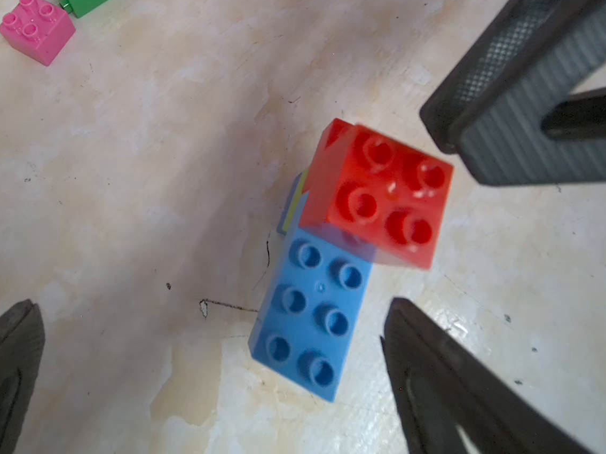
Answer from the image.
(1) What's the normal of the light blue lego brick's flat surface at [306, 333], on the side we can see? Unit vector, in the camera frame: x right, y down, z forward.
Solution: x=0.18, y=-0.10, z=-0.98
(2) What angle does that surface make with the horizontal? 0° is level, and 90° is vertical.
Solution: 5 deg
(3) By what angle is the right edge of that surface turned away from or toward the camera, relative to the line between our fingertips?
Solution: toward by 4 deg
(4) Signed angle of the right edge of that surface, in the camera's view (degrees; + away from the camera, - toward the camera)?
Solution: 10
